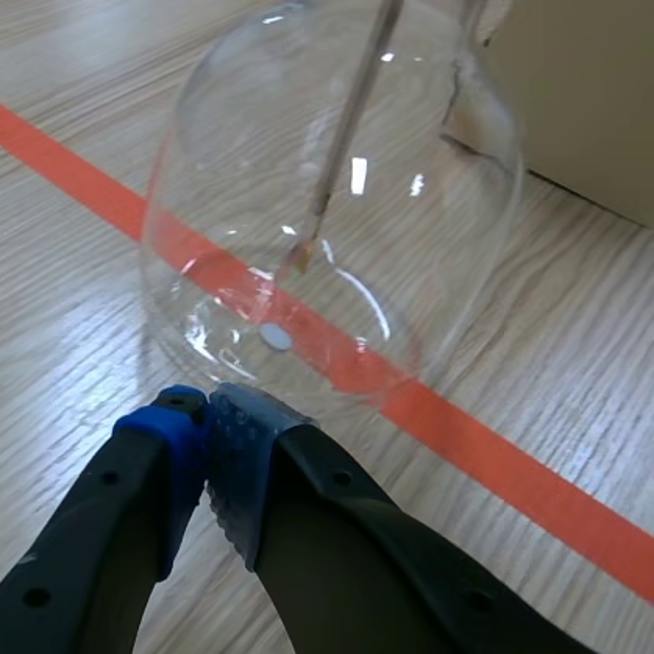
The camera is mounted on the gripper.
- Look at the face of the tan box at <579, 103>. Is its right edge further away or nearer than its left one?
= nearer
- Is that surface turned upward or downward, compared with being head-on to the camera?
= down
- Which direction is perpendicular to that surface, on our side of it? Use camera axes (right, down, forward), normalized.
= x=-0.51, y=0.51, z=-0.70
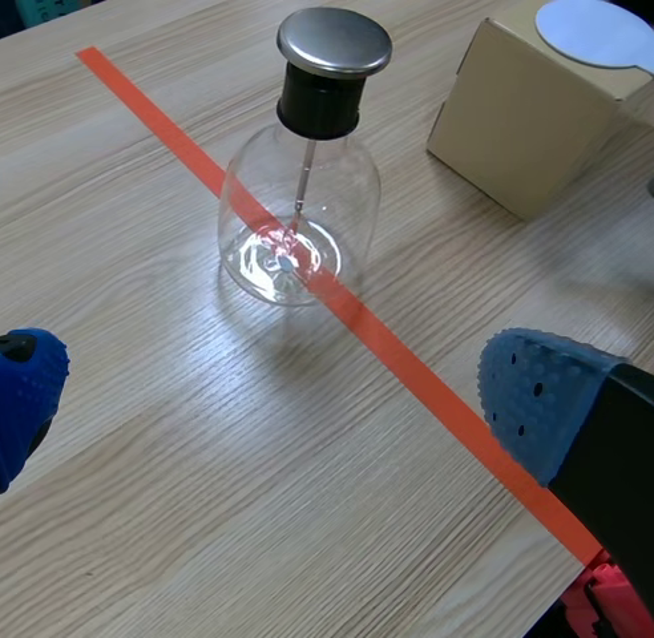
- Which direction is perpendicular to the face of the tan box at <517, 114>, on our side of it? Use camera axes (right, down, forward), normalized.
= x=-0.71, y=0.52, z=-0.48
